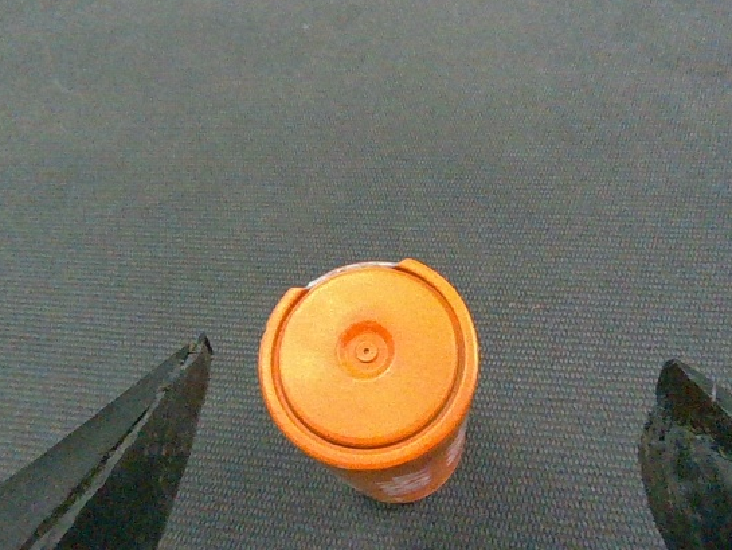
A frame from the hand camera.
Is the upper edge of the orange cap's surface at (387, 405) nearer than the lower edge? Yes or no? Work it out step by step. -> Normal (right, down, forward): [-0.09, -0.45, -0.89]
Result: no
